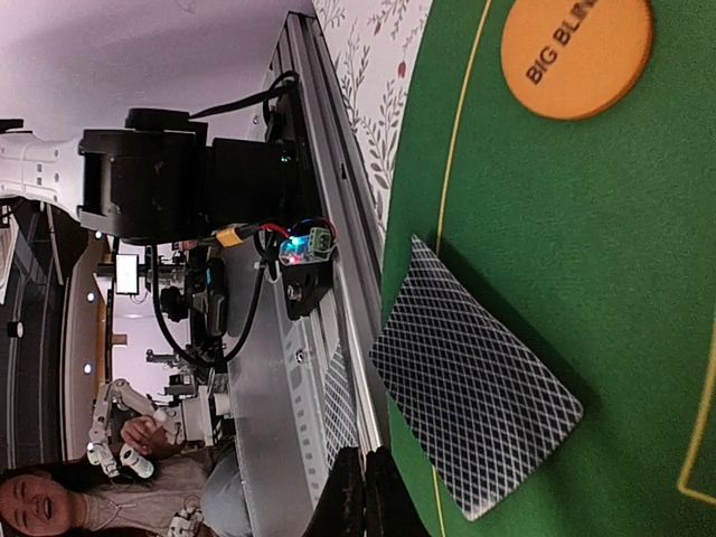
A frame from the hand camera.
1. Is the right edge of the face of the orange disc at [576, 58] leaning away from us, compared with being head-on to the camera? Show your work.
Normal (right, down, forward): x=-0.88, y=0.01, z=-0.47
Result: no
